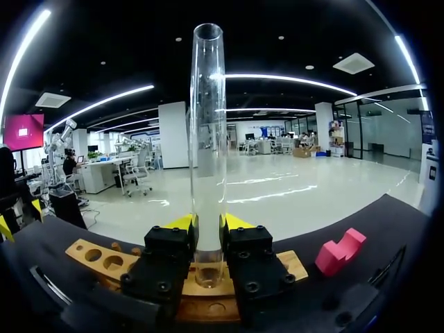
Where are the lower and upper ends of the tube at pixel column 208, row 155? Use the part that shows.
column 209, row 287 and column 209, row 23
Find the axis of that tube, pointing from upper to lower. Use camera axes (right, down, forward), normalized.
(-0.01, 1.00, 0.09)
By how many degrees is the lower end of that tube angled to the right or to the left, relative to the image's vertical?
0 deg
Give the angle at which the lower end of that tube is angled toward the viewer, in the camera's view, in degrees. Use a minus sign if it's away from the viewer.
-3
